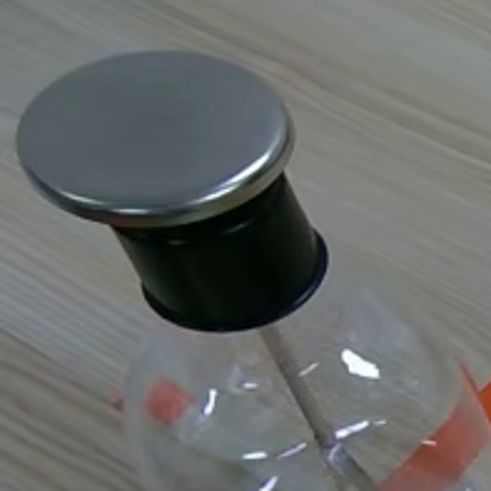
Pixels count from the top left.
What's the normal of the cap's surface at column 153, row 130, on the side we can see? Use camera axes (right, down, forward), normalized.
x=-0.29, y=-0.72, z=-0.62
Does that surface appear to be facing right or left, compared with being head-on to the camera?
Left
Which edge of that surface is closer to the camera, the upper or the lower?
The lower edge
